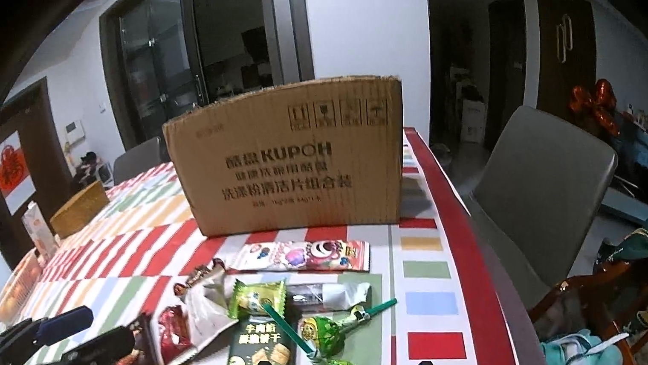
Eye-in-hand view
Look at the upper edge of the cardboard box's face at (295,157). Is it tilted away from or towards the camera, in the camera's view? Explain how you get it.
Normal (right, down, forward): [-0.11, 0.45, -0.88]
Result: towards the camera

